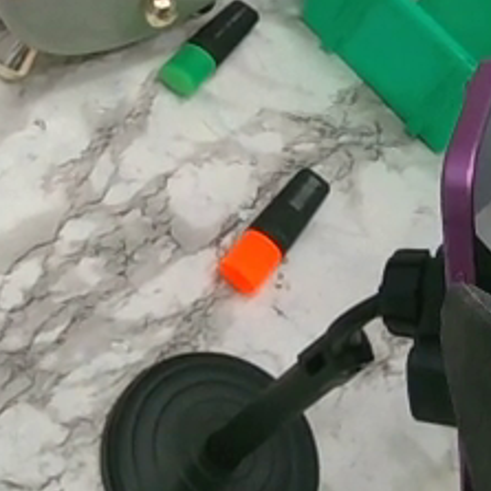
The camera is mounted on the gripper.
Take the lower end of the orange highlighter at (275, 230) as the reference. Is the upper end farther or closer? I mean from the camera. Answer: Farther.
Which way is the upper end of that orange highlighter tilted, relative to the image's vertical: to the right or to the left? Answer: To the right.
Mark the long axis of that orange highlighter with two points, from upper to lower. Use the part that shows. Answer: (318, 175) and (231, 285)
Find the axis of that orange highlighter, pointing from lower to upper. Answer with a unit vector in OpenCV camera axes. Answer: x=0.48, y=-0.60, z=0.64
